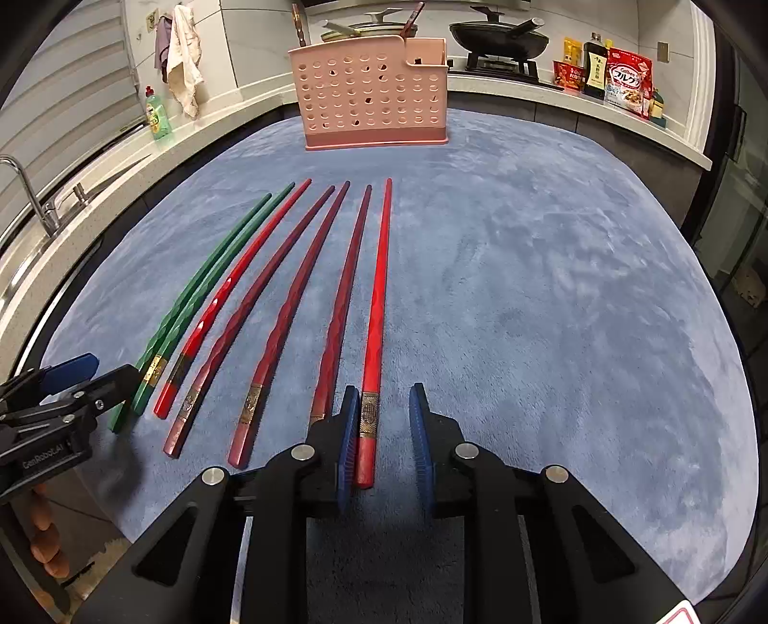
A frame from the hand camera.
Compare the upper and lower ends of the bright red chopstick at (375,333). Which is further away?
Upper

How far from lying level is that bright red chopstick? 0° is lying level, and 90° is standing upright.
0 degrees

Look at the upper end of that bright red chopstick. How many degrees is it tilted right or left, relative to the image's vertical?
Right by 5 degrees

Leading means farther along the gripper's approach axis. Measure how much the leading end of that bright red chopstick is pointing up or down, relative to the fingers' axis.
Up by 37 degrees

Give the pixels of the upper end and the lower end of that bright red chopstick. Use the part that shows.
(389,178) and (363,488)

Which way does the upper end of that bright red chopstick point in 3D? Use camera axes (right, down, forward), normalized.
(0.05, -0.77, 0.64)

